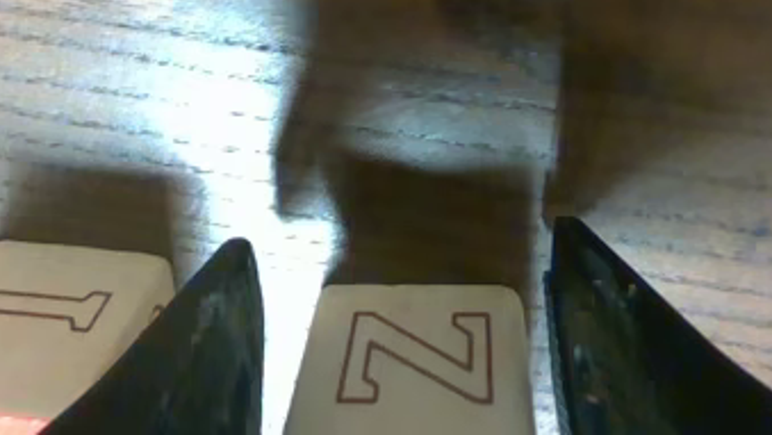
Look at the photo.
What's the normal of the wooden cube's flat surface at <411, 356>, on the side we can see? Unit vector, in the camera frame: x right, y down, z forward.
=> [-0.04, -0.83, -0.55]
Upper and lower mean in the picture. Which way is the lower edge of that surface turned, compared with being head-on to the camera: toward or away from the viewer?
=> toward the viewer
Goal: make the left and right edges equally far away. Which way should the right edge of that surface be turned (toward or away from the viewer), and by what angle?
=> turn it 2 degrees away from the viewer
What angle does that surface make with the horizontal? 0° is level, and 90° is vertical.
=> 89 degrees
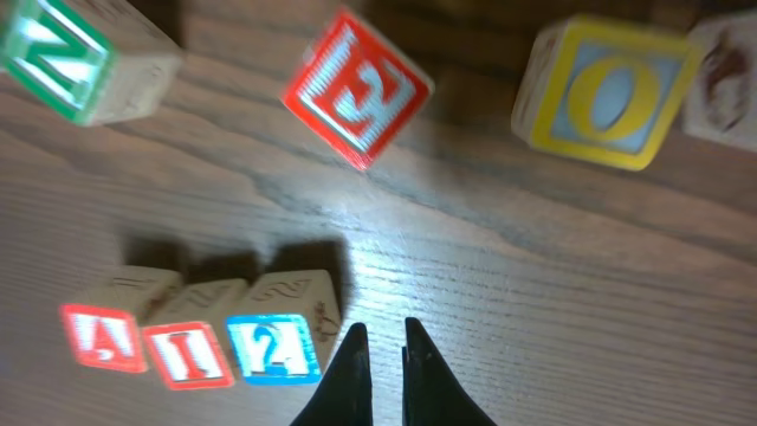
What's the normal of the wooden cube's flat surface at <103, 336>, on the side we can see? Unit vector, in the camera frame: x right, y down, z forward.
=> [-0.16, 0.34, -0.93]
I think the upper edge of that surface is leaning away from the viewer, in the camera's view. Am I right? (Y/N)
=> N
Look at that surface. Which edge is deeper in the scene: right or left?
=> the left edge
